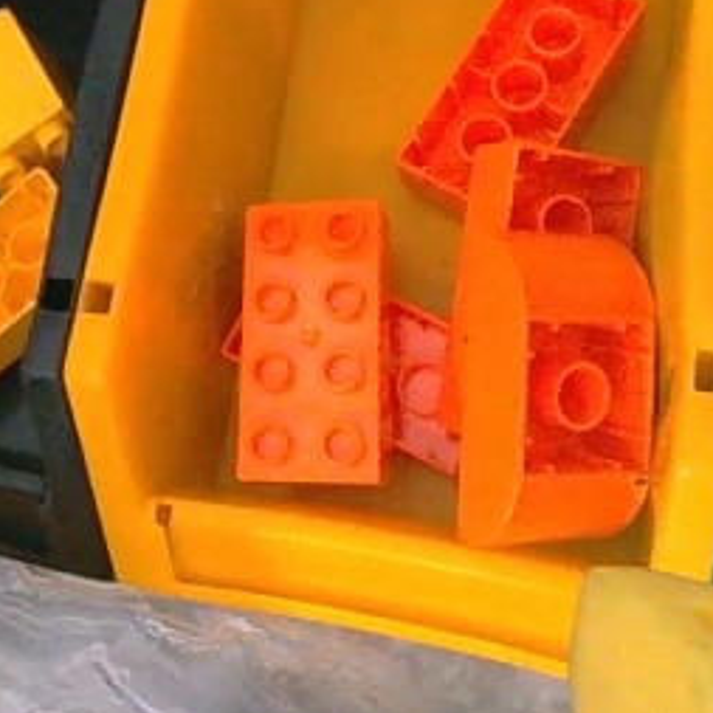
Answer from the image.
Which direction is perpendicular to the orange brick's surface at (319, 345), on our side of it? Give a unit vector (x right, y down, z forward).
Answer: (-0.14, -0.15, -0.98)
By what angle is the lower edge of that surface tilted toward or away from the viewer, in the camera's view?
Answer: 10° toward
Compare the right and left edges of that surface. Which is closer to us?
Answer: right
